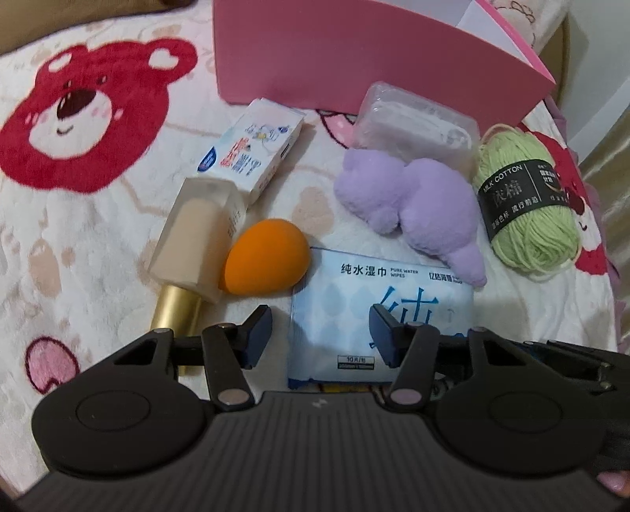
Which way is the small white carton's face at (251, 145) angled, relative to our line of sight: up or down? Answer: Up
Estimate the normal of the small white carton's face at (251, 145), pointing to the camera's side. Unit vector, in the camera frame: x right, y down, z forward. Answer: (0.20, -0.32, -0.93)
